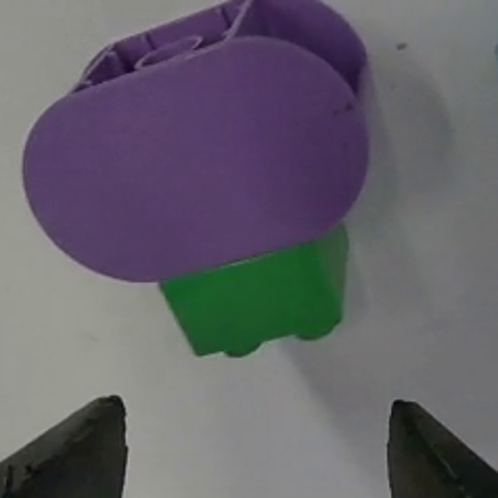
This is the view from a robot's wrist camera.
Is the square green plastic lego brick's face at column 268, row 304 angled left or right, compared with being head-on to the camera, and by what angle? 6 deg left
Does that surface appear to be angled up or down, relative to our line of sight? down
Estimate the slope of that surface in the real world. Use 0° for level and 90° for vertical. 3 deg
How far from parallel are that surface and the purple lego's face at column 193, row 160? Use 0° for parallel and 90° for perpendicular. 5 deg
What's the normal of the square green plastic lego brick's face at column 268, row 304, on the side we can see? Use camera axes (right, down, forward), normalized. x=-0.10, y=0.55, z=-0.83
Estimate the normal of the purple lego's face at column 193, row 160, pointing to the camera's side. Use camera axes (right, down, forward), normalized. x=-0.15, y=0.49, z=-0.86
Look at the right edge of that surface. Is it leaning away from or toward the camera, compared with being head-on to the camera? toward the camera
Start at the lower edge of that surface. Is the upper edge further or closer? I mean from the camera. closer
